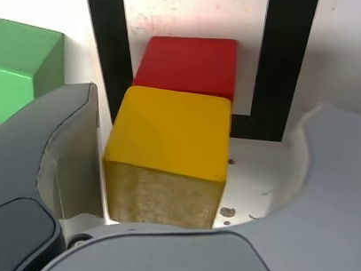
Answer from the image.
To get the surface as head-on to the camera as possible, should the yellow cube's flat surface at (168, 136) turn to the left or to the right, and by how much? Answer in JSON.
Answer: {"turn": "left", "degrees": 3}
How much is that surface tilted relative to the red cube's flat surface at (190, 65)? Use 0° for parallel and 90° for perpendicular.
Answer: 3°
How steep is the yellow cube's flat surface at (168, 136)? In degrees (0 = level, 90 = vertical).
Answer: 89°
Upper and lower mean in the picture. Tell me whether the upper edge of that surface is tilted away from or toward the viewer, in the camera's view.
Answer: Away
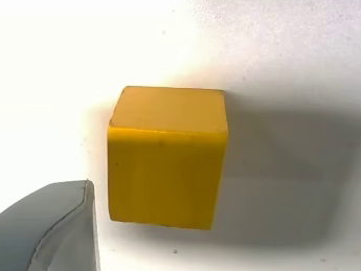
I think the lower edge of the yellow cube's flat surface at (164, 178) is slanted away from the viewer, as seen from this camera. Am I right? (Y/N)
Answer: Y
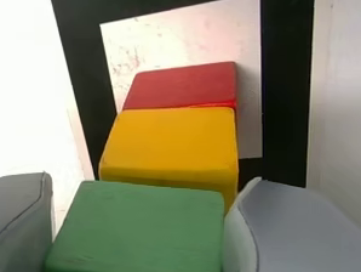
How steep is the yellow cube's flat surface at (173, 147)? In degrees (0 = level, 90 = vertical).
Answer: 88°
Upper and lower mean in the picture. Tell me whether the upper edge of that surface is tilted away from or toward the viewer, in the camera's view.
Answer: Away
